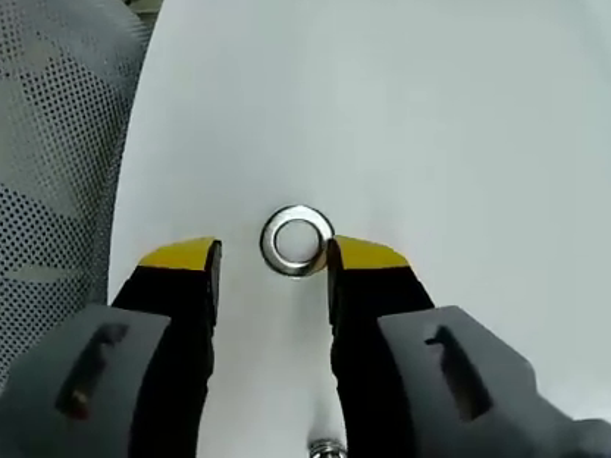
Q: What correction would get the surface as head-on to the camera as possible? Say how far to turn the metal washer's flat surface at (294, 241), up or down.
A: turn it down by 1°
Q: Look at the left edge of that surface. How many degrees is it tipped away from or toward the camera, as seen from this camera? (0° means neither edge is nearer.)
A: toward by 5°
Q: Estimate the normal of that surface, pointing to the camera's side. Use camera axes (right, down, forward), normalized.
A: [0.11, -0.06, -0.99]
